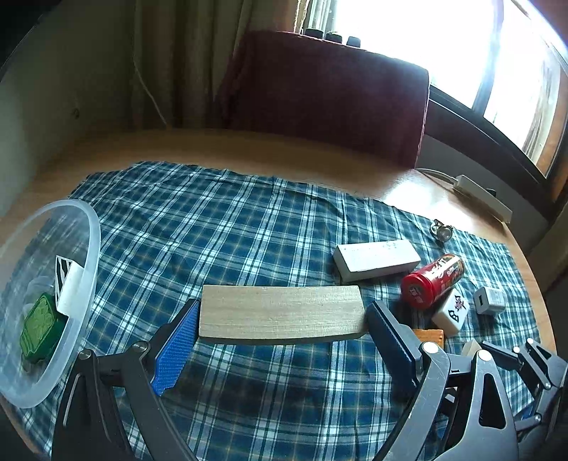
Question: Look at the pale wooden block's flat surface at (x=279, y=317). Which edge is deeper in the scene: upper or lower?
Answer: upper

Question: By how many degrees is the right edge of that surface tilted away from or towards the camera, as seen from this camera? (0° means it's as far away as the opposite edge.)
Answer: 4 deg away

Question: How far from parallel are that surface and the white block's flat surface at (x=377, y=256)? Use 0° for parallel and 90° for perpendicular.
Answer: 9 deg

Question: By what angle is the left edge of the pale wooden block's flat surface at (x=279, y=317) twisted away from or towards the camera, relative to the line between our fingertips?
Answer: 4 deg towards

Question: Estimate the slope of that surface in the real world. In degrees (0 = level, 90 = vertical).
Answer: 8 deg

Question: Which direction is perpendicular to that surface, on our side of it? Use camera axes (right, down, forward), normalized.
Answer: (0.08, -0.62, -0.78)

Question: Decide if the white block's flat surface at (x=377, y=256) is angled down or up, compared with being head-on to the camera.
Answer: up

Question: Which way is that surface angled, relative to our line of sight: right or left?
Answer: right

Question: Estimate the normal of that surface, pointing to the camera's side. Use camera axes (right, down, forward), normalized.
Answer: (0.14, -0.72, -0.68)

